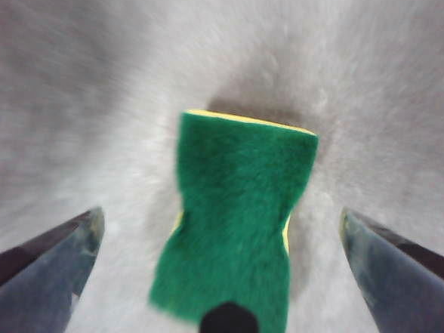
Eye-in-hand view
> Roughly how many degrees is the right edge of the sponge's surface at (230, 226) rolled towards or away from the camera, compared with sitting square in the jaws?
towards by 10 degrees
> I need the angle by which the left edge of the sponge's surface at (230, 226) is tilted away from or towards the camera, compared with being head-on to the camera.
away by 9 degrees
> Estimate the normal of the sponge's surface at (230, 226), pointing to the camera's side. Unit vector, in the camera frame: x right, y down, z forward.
[-0.17, 0.06, -0.98]
